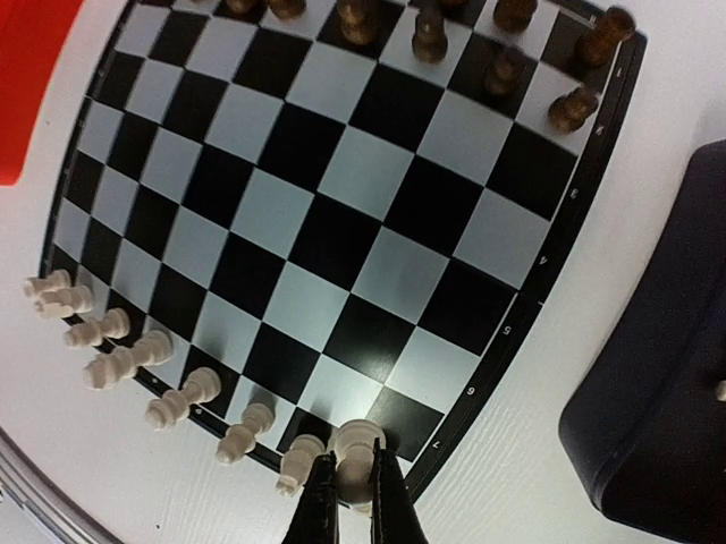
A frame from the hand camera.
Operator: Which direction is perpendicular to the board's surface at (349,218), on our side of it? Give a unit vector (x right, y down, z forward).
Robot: (-0.17, 0.13, -0.98)
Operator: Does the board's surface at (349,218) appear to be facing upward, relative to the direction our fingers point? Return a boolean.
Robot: True
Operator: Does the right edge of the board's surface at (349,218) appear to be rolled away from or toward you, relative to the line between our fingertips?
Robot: Toward me.
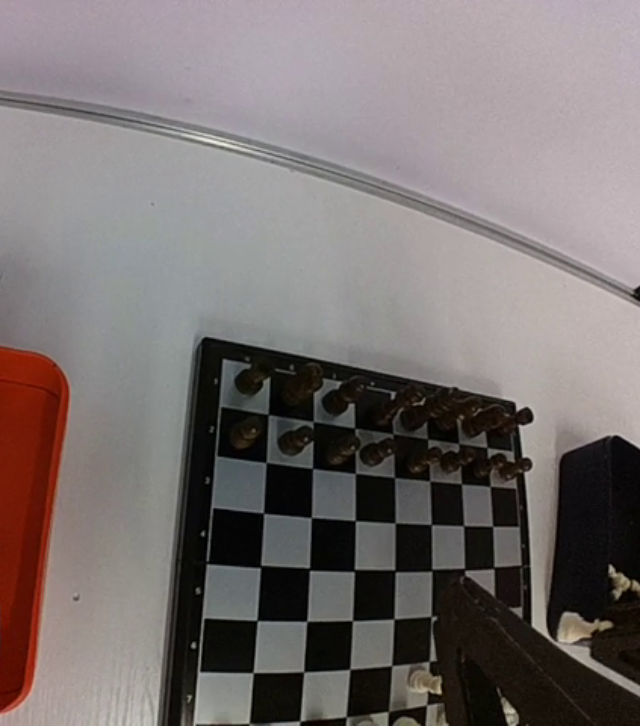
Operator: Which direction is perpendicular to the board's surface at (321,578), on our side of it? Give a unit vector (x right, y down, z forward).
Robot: (0.44, -0.40, -0.80)
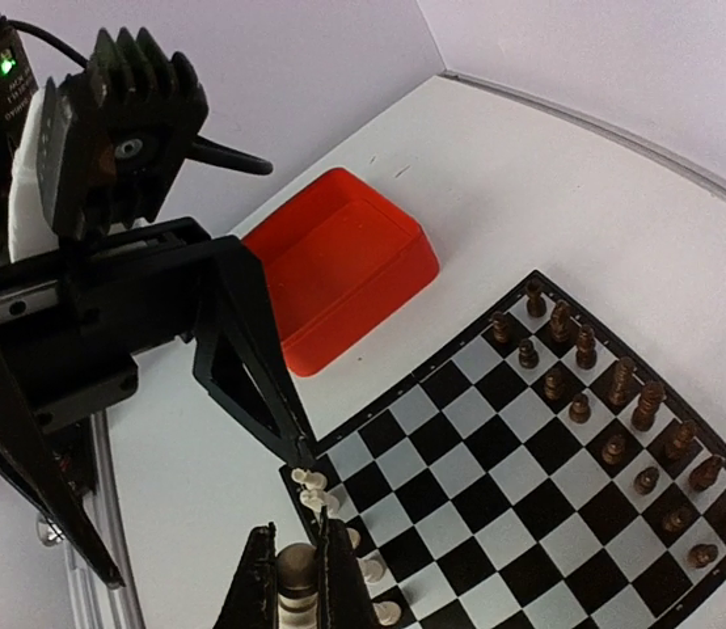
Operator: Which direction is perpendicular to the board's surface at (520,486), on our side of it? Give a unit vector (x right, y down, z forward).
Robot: (-0.41, -0.53, -0.74)
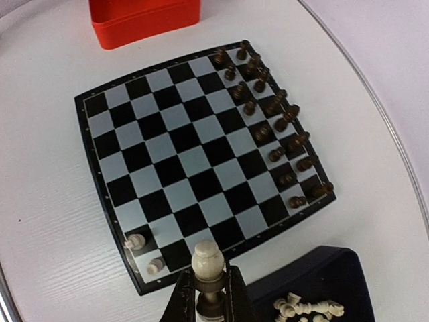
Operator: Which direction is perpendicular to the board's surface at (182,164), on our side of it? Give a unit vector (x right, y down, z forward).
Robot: (0.11, -0.26, -0.96)
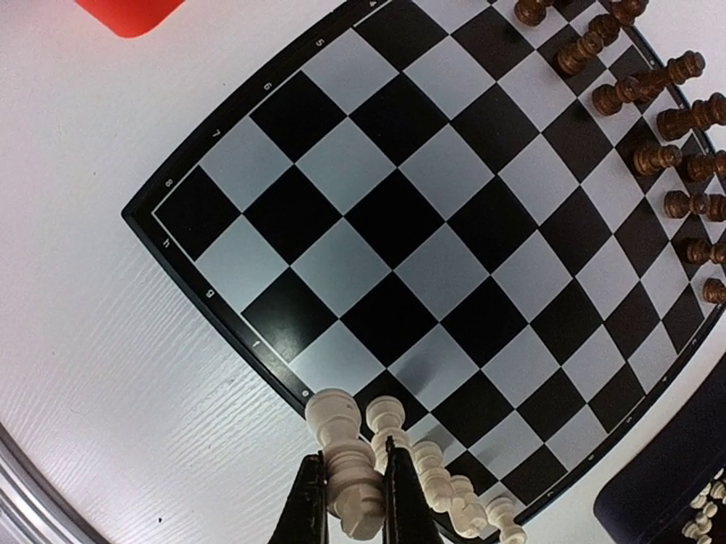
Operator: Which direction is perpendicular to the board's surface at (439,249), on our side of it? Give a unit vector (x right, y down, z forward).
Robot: (0.02, 0.10, -0.99)
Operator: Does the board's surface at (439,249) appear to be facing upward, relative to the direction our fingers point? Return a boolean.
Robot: True
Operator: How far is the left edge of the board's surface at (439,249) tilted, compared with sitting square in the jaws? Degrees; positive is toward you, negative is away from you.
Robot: 0
